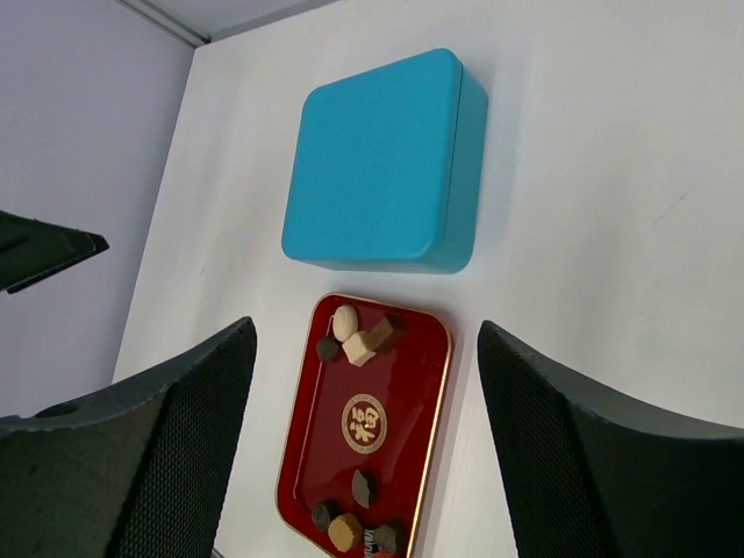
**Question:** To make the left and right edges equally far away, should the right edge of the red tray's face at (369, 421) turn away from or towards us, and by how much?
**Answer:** Turn it 37° away from us.

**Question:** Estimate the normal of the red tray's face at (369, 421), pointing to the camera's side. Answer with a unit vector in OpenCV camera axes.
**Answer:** (-0.60, -0.18, -0.78)

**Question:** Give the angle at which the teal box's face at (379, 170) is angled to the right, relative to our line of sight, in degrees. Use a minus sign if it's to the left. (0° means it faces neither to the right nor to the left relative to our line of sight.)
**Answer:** -39

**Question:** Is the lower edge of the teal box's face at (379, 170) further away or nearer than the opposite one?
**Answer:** Nearer.

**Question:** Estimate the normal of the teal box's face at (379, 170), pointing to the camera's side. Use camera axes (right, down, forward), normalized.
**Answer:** (-0.60, -0.18, -0.78)

